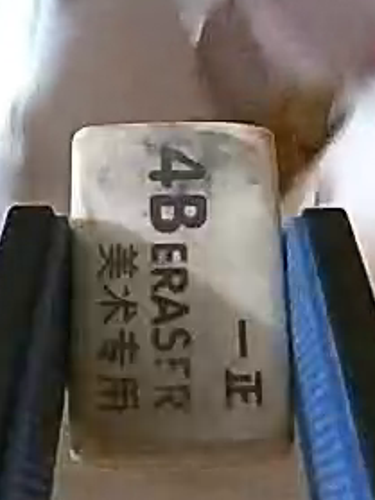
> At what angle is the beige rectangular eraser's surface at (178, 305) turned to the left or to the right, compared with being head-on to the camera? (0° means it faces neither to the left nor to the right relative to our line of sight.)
1 degree right
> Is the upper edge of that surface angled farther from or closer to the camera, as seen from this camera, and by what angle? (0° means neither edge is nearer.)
14 degrees farther
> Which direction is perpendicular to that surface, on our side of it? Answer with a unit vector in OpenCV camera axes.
(0.03, -0.29, -0.96)
